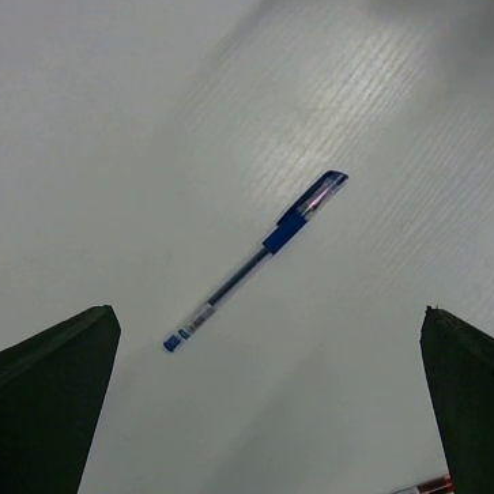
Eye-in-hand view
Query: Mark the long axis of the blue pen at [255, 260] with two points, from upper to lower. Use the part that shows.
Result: [342, 170] and [167, 351]
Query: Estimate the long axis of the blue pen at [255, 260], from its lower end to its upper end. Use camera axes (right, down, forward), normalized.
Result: x=0.69, y=-0.72, z=-0.03
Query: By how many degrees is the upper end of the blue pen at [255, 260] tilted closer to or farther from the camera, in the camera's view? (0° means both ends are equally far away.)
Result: 2 degrees closer.
